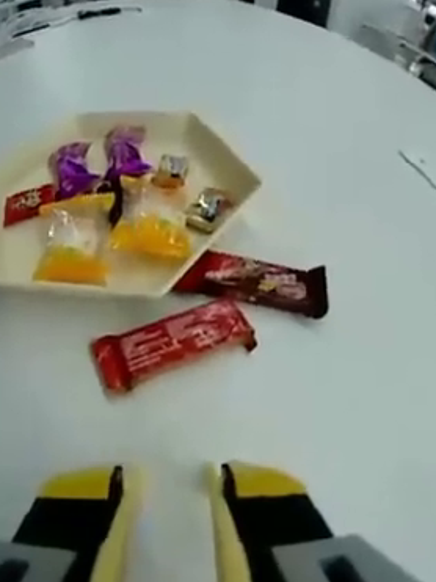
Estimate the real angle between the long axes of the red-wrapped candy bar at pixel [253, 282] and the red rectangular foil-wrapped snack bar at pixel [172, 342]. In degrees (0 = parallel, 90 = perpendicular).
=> 35 deg
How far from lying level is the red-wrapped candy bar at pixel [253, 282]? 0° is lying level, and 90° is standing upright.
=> 1 deg
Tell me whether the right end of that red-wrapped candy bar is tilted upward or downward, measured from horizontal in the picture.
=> down
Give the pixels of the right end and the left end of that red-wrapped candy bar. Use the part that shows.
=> [330, 297] and [176, 269]
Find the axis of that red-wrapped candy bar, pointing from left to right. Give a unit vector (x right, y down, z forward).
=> (0.99, 0.16, 0.02)
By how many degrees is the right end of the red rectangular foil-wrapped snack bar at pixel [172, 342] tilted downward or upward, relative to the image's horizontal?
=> up by 22 deg
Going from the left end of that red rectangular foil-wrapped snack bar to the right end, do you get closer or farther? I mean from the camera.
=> farther
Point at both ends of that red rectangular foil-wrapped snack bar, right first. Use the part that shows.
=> [246, 311] and [98, 372]
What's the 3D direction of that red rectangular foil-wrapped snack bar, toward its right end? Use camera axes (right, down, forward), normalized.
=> (0.89, -0.34, 0.31)
